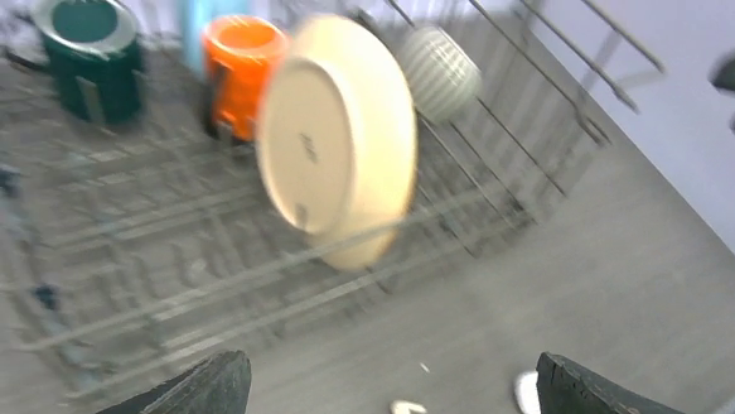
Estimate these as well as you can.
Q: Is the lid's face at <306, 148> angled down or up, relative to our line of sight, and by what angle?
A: 3 degrees down
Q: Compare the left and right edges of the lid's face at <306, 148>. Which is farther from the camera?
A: left
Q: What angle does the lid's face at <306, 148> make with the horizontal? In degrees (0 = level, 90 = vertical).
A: 74 degrees
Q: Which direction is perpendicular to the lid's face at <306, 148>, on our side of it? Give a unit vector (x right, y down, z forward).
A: x=-0.76, y=0.09, z=-0.65
